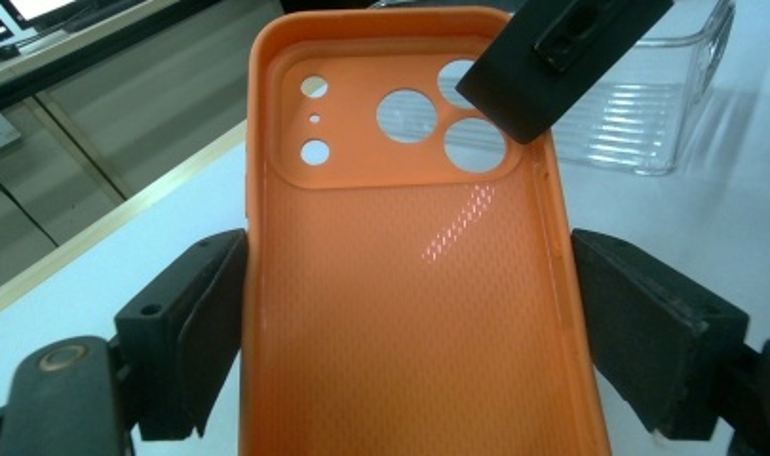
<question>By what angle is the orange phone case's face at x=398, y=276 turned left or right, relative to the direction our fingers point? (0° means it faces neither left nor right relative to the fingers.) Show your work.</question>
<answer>Normal (right, down, forward): (0.05, -0.26, -0.96)
Fingers: (-0.04, -0.30, 0.95)
Result: 0°</answer>
